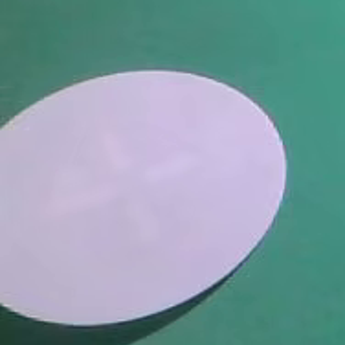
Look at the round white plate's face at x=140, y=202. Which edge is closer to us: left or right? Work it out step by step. Normal (right, down, forward): x=-0.22, y=-0.57, z=-0.79
Result: The right edge
